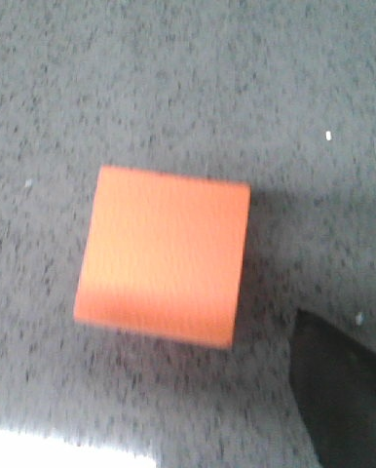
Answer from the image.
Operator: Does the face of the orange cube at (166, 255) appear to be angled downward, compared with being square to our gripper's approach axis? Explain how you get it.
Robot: Normal (right, down, forward): (0.03, -0.25, -0.97)
Fingers: (-0.12, -0.37, 0.92)
Result: no
